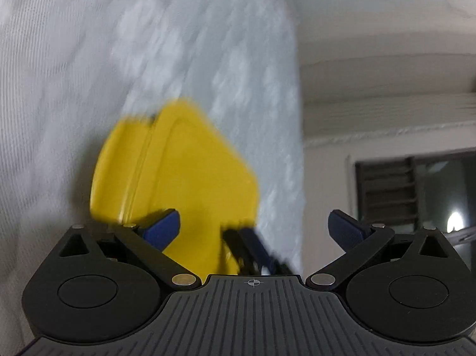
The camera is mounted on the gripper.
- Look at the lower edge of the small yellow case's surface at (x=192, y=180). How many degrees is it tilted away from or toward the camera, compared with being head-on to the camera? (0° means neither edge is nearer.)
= 4° away
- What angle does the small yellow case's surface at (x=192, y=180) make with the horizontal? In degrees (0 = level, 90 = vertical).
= 4°
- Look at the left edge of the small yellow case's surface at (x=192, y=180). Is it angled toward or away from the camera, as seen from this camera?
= toward
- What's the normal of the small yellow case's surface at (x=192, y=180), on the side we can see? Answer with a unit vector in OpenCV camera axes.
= (0.89, 0.03, -0.45)
